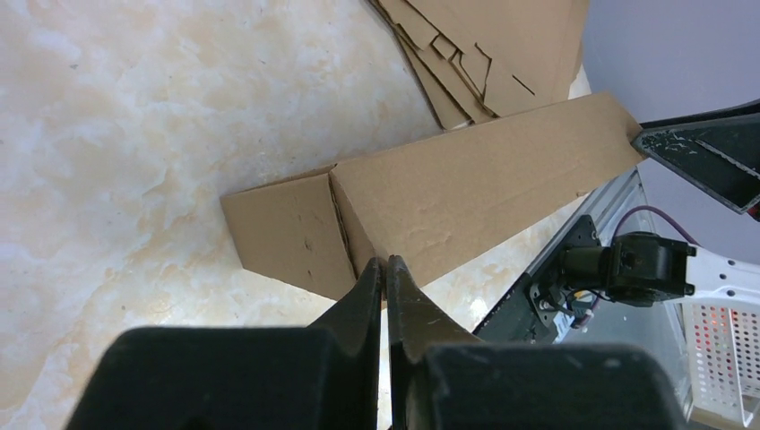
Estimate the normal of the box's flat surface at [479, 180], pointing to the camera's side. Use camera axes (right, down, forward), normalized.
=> (0.47, -0.29, -0.84)
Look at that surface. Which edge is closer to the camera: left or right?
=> Left
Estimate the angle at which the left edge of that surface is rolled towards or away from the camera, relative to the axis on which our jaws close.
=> Towards by 29°
